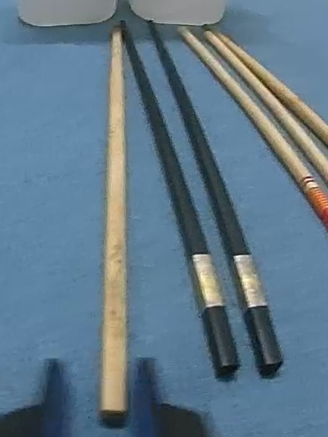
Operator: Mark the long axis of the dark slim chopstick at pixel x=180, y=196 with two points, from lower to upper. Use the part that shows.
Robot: x=230, y=375 and x=121, y=21
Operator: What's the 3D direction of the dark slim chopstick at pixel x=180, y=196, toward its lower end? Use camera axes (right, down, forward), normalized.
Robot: (0.18, 0.71, -0.68)
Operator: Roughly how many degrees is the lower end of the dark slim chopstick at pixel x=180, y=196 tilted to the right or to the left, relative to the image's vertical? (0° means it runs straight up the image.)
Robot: 17° to the right
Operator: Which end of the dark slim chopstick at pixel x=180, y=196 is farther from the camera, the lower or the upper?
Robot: The upper end
